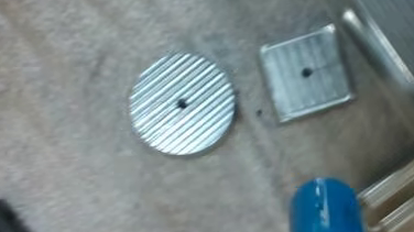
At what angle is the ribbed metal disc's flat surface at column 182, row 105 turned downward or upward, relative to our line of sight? up by 10 degrees
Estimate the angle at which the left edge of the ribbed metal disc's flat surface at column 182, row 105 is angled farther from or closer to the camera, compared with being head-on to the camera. farther by 6 degrees
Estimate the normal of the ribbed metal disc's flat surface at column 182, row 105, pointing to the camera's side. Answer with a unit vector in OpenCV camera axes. x=-0.06, y=-0.15, z=-0.99
